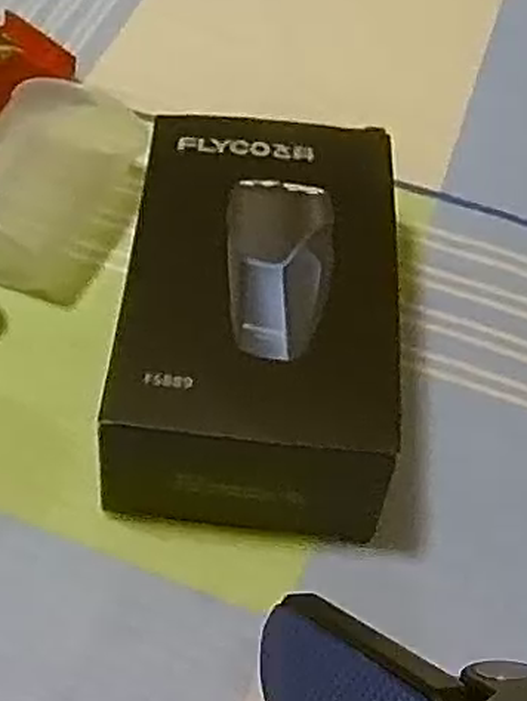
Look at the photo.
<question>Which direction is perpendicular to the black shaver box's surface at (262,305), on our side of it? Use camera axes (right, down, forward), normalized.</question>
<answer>(0.07, -0.62, -0.78)</answer>
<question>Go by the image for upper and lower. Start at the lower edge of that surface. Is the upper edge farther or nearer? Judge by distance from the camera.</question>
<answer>farther</answer>
